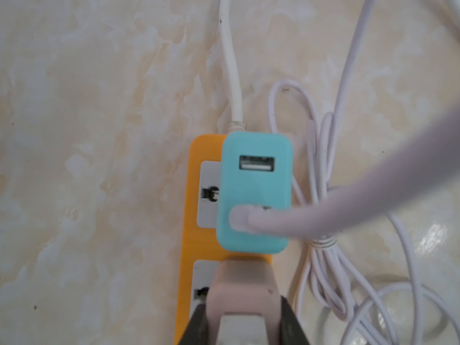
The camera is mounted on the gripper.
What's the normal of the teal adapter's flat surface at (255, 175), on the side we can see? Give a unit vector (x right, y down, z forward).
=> (-0.10, -0.11, -0.99)
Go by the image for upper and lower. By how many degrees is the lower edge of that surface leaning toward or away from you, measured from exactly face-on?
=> toward by 6°
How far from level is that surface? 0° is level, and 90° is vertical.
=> 2°
